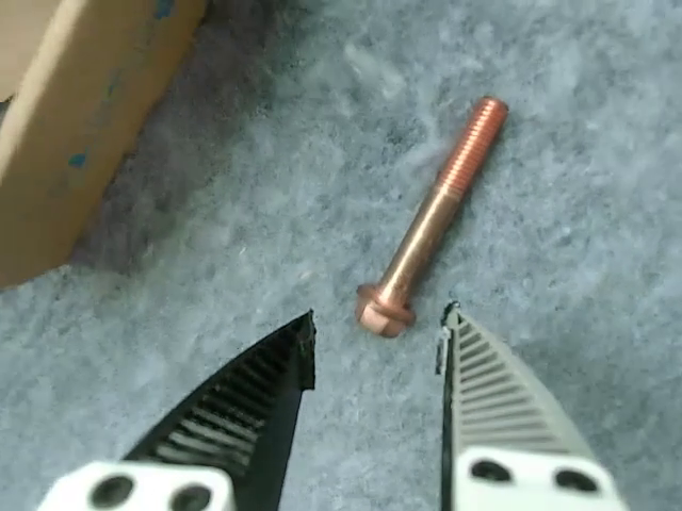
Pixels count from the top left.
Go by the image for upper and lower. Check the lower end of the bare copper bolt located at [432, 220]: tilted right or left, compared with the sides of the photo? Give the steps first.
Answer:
Ends: lower [372, 331]; upper [498, 99]
Result: Left
